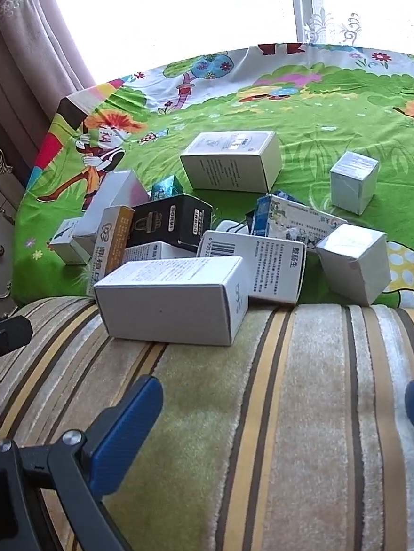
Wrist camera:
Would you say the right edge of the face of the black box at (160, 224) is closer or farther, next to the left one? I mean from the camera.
closer

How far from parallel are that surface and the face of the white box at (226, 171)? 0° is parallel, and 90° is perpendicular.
61°

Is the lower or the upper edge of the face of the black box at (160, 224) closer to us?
lower

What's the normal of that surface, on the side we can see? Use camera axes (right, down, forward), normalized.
[-0.57, -0.12, -0.81]

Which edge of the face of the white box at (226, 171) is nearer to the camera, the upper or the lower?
upper

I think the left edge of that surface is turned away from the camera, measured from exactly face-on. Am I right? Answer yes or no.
yes

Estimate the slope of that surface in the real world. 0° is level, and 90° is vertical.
88°

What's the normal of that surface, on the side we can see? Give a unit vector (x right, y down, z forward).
[-0.40, 0.80, -0.44]

